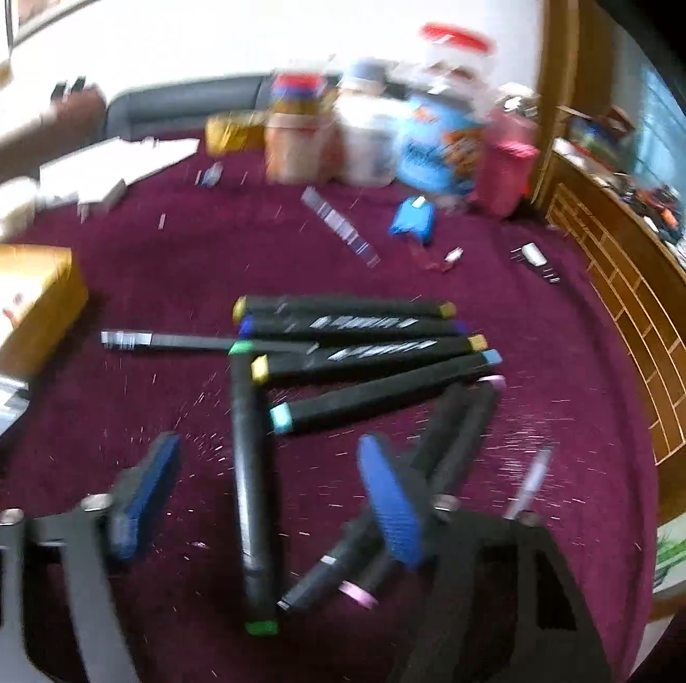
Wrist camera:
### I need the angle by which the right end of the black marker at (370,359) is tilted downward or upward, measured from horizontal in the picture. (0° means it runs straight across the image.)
8 degrees up

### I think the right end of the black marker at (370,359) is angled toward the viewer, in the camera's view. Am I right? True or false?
False

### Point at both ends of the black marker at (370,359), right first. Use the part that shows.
(486,341) and (252,376)

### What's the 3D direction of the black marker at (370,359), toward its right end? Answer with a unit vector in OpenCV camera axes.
(0.95, -0.12, 0.27)

